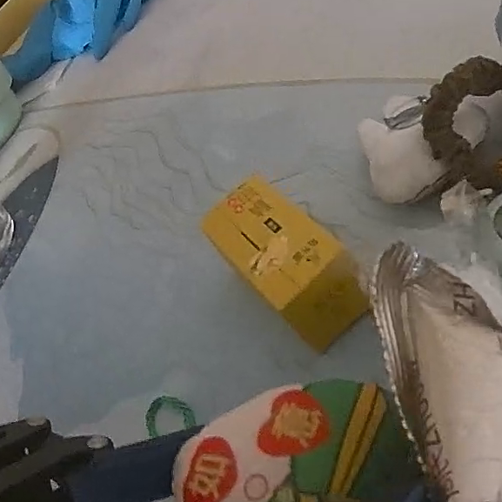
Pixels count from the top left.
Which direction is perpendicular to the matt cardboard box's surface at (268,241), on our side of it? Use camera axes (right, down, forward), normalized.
(-0.50, -0.58, -0.64)

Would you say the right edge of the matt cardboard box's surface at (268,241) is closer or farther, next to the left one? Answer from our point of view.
closer

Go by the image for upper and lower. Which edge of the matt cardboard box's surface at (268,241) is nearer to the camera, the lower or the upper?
the lower edge

